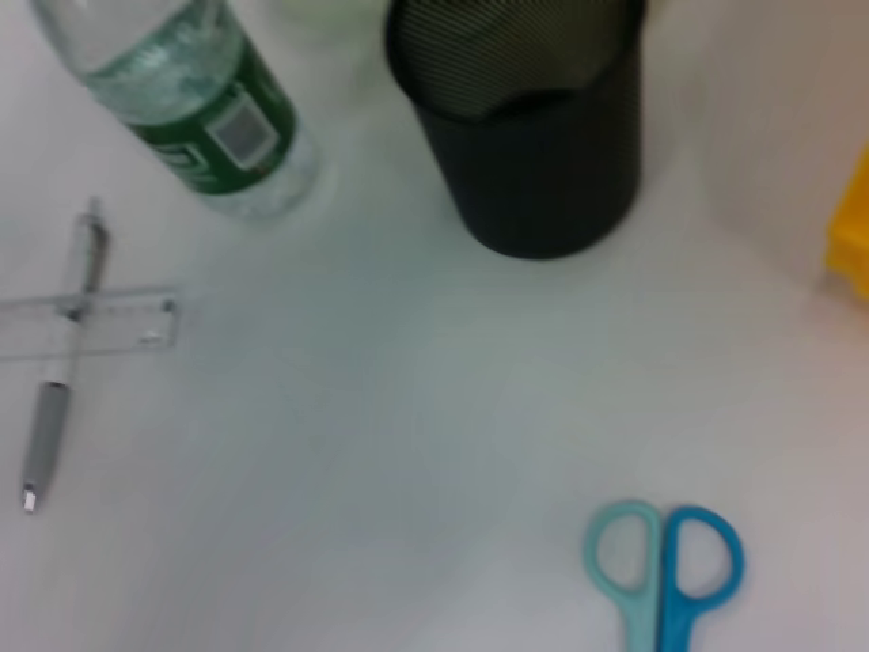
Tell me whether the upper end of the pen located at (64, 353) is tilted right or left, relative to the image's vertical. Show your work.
Ends: upper (97, 200); lower (29, 512)
Result: right
